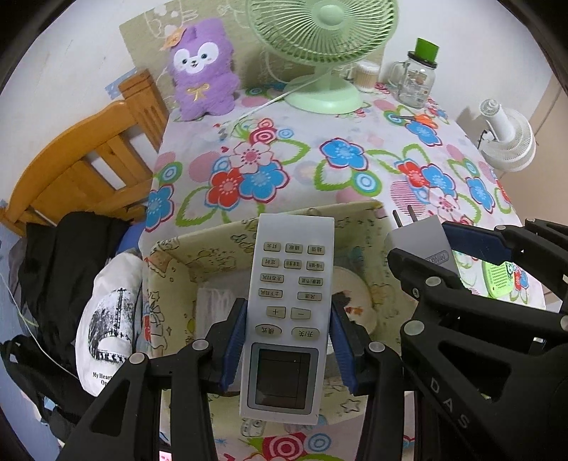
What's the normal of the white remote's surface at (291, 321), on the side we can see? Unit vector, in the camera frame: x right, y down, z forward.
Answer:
x=-0.08, y=-0.35, z=-0.94
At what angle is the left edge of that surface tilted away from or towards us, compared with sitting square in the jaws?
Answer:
Away by 5 degrees
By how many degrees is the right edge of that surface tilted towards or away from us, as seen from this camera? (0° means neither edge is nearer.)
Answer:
Towards by 3 degrees
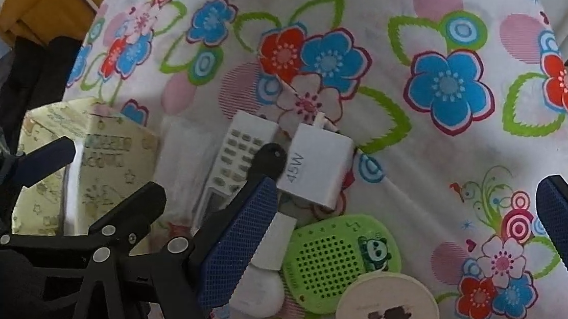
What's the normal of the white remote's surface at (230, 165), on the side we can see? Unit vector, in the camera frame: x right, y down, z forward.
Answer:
x=-0.36, y=-0.25, z=-0.90
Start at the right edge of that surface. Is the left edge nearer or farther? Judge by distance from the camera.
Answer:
Farther
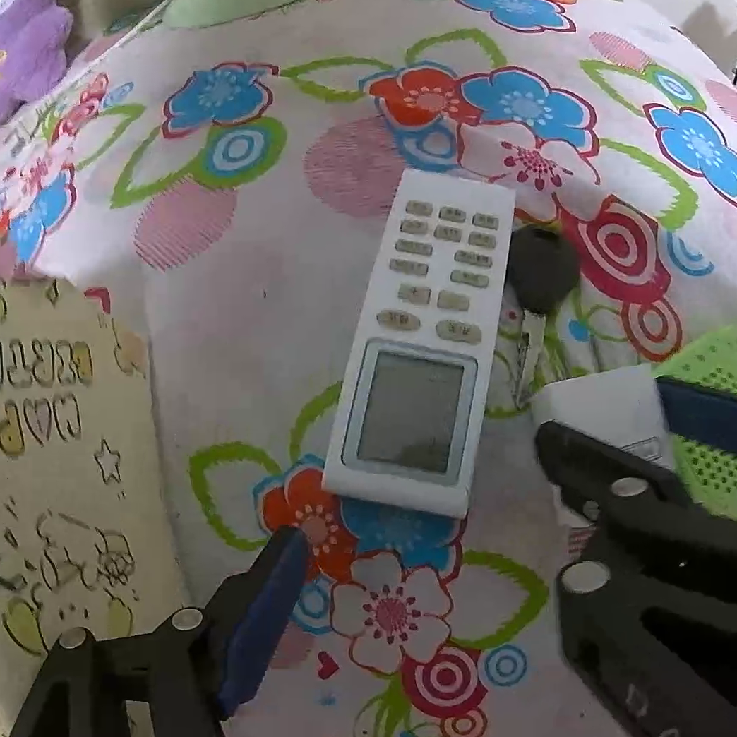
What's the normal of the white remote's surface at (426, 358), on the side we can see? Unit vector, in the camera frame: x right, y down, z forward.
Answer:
x=-0.09, y=-0.27, z=-0.96
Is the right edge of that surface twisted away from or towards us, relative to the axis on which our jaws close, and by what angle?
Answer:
Away by 3 degrees
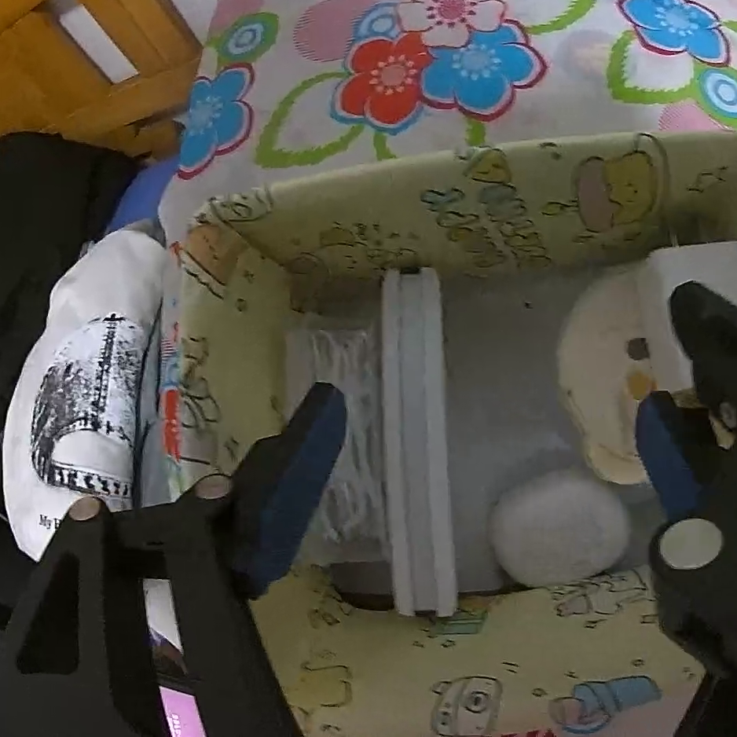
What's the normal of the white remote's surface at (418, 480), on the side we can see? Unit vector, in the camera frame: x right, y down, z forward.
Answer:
x=-0.22, y=-0.13, z=-0.97
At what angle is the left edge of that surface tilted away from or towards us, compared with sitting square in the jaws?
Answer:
0 degrees
